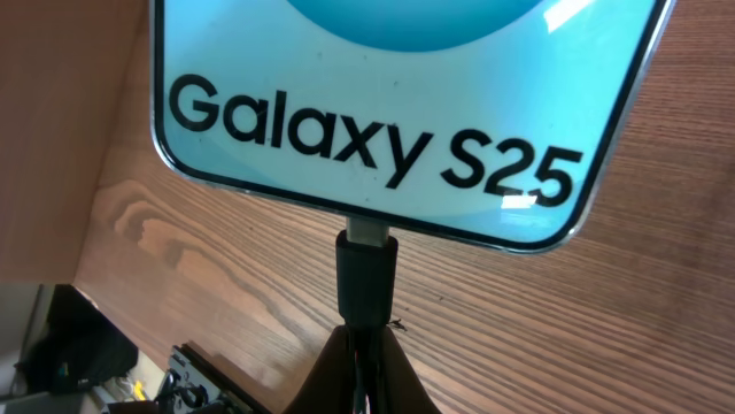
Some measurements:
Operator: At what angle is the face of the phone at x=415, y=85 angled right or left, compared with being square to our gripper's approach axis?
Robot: 8° left
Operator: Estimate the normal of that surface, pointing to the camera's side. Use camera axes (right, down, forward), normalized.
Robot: x=-0.14, y=0.25, z=-0.96
